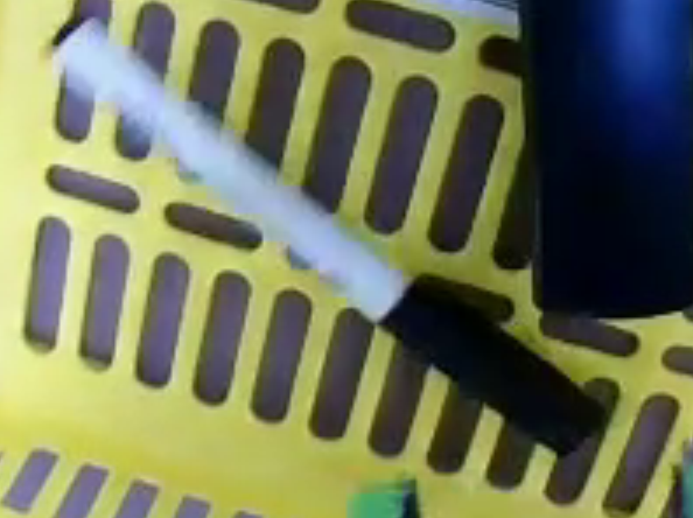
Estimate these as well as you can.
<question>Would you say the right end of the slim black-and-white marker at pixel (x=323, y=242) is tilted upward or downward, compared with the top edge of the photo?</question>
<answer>Downward.</answer>
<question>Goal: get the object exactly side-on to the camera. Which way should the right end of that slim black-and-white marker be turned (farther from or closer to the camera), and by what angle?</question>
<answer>0°.</answer>
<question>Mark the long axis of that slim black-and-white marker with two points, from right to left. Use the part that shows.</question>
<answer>(x=588, y=442) and (x=62, y=37)</answer>
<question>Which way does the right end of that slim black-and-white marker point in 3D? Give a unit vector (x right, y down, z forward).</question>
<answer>(0.79, 0.61, 0.02)</answer>
